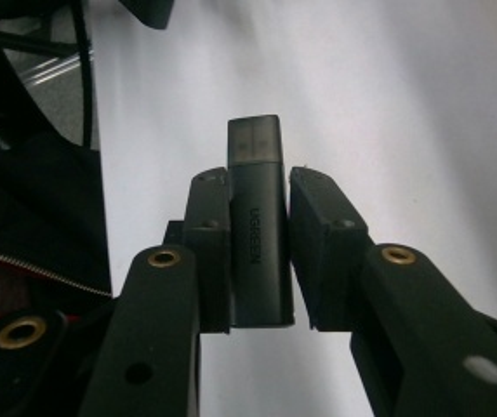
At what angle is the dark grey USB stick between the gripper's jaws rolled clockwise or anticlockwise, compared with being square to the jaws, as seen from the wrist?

anticlockwise by 4°

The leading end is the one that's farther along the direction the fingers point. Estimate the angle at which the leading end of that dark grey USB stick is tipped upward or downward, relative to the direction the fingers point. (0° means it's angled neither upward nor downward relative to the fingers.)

upward by 55°

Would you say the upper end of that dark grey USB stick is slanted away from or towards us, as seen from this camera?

away from us

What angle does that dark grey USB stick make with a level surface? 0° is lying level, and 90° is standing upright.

3°

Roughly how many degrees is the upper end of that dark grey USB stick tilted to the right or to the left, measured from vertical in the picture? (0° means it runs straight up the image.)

to the left by 4°

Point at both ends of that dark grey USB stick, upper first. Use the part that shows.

(250, 116) and (265, 326)

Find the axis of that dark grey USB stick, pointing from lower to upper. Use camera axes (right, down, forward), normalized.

[-0.06, -0.96, 0.28]

